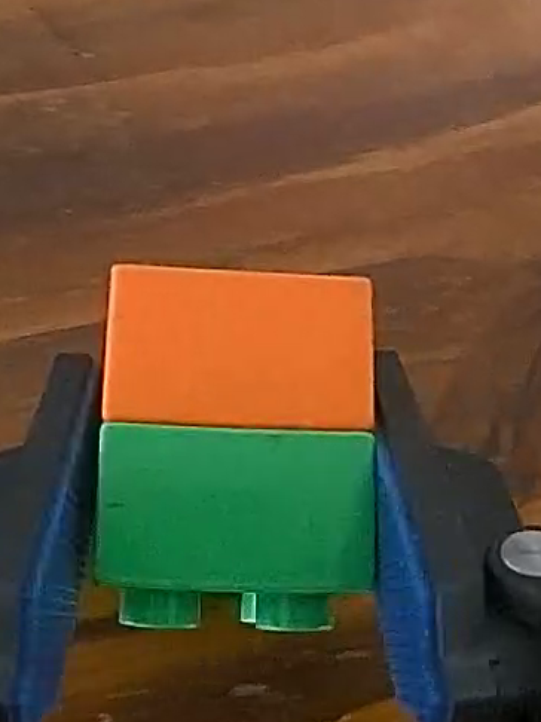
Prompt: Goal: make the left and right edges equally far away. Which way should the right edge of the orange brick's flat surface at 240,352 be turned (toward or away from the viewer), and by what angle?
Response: Turn it 6° toward the viewer.

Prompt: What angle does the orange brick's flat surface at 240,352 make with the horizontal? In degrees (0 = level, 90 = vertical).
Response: 3°.

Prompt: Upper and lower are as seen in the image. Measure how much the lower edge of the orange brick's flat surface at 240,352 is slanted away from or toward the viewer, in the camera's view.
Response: 13° toward.

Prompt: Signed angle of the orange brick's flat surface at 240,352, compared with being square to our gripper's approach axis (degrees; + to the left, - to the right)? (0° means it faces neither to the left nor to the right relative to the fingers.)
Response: -4

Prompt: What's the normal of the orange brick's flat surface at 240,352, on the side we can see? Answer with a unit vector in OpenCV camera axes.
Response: (0.12, -0.22, -0.97)

